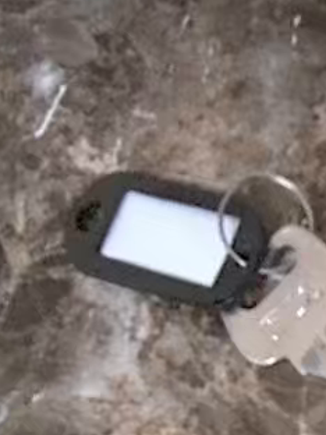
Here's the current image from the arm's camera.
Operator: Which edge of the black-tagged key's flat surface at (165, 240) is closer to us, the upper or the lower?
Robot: lower
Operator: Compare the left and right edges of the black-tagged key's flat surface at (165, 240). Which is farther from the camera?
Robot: left
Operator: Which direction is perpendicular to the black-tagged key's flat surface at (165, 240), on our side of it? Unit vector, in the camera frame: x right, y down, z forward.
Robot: x=-0.57, y=-0.54, z=-0.62
